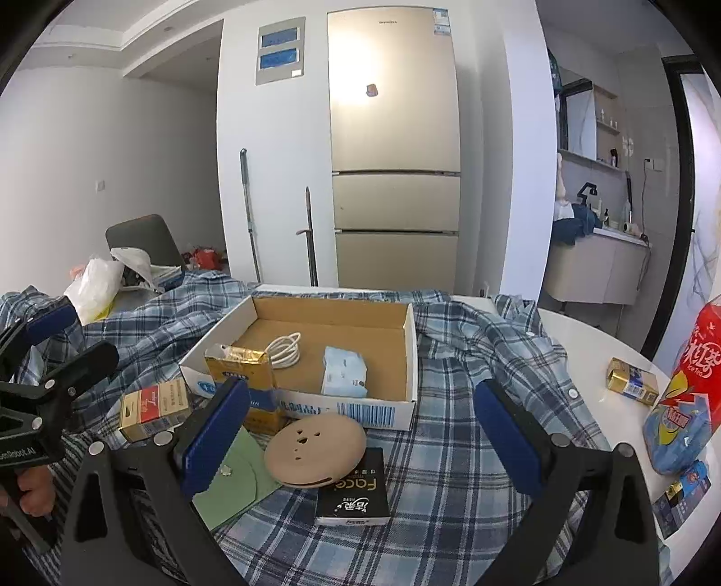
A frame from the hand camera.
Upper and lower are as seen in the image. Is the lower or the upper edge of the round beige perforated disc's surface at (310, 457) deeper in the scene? upper
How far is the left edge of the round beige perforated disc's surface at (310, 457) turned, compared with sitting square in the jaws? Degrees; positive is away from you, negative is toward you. 10
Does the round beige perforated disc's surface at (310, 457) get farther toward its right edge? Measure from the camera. no
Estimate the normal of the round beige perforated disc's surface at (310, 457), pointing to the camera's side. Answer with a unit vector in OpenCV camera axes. (-0.17, -0.97, -0.16)
